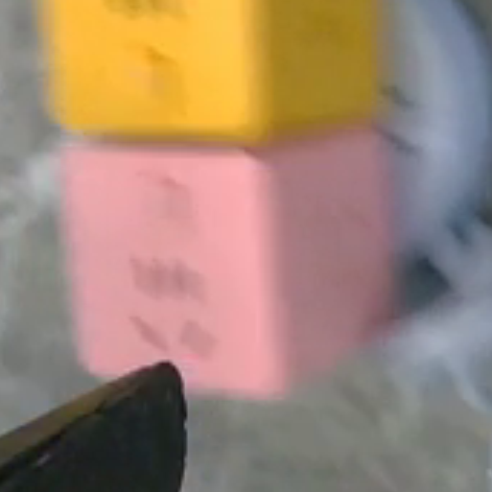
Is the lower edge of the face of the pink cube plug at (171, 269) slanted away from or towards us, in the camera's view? Away from us
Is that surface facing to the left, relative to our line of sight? Yes
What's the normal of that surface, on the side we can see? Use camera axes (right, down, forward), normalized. (-0.58, 0.19, -0.80)
